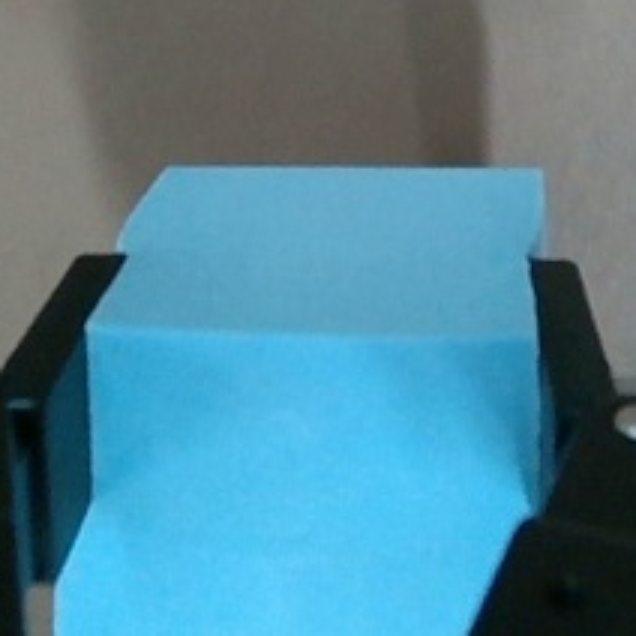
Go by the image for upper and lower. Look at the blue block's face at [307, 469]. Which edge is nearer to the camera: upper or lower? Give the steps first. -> Normal (right, down, forward): [-0.16, 0.34, -0.93]
Result: Upper
